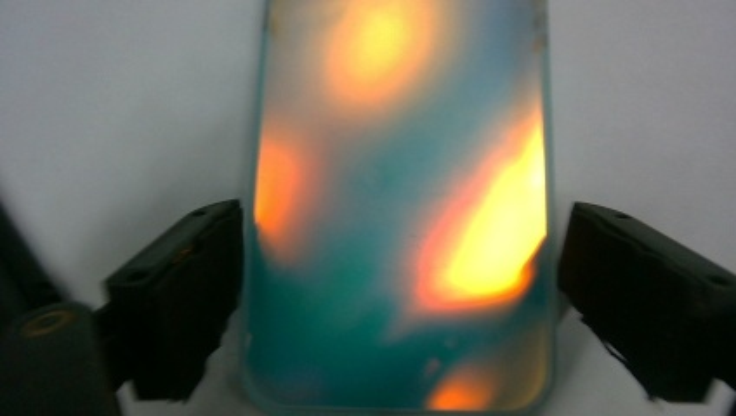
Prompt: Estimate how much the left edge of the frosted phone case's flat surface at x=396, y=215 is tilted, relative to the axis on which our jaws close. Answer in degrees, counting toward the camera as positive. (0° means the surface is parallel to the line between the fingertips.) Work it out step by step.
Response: Normal (right, down, forward): (-0.01, -0.11, -0.99)
Line between the fingertips: (1.00, 0.00, 0.00)
Result: 0

